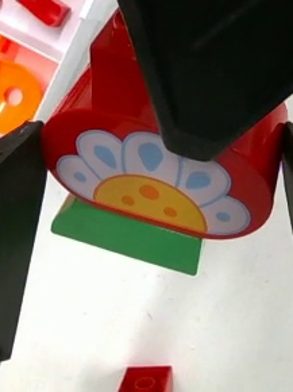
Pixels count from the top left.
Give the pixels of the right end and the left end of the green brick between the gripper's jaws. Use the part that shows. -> 200,257 and 55,214
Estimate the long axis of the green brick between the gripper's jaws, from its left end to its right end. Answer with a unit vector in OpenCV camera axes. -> x=0.96, y=0.29, z=0.00
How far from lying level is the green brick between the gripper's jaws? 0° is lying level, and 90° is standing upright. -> 5°
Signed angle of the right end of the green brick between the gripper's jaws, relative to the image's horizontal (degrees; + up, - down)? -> -17
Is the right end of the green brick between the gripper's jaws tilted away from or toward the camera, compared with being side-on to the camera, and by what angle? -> 0°
